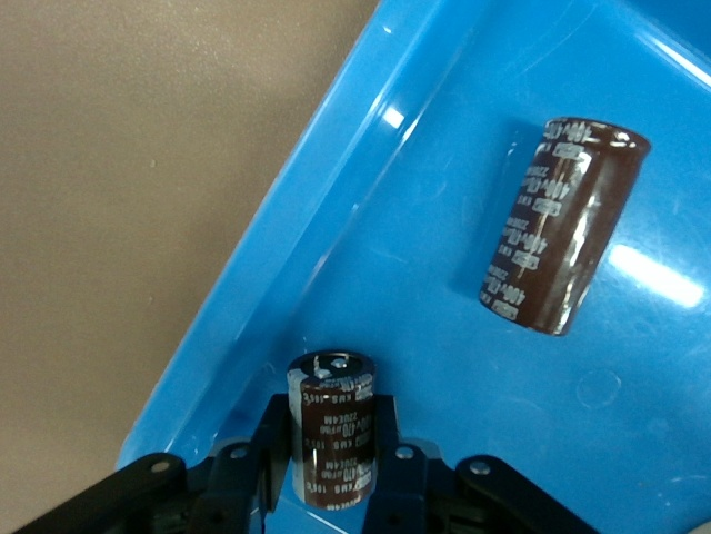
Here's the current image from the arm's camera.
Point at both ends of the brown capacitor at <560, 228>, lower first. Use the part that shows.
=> <520, 324> and <604, 122>
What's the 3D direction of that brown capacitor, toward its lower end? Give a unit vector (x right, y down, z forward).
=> x=-0.31, y=0.93, z=0.19
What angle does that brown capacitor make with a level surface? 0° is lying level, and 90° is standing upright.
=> 1°
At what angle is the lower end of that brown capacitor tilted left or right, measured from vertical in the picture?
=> left by 23°
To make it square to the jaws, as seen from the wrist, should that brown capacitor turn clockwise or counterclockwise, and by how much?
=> turn it counterclockwise by 19°
